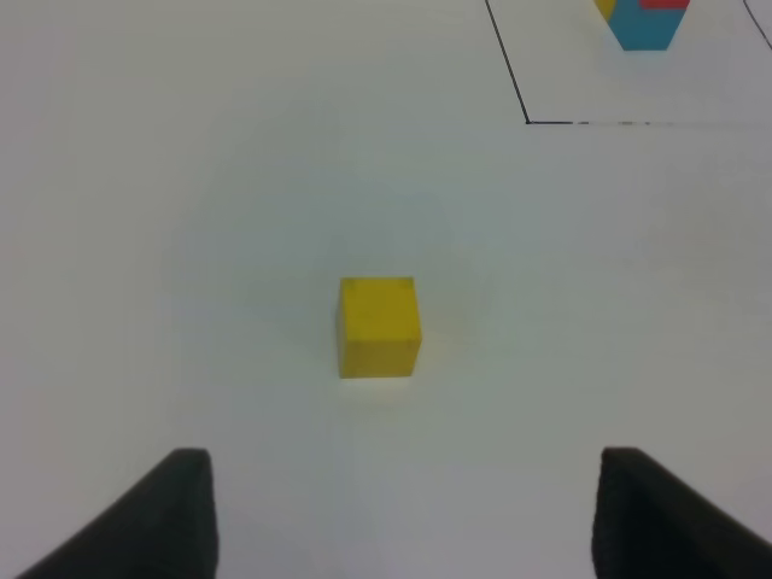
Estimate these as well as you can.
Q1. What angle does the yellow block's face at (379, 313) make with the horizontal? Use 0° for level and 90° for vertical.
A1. 4°

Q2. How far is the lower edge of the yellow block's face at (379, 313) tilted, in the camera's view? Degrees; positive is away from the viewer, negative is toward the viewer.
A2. -30

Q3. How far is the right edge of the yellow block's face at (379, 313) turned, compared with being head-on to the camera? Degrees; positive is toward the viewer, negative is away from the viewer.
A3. -6

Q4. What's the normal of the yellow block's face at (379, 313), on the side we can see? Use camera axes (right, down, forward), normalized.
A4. (0.09, -0.52, -0.85)

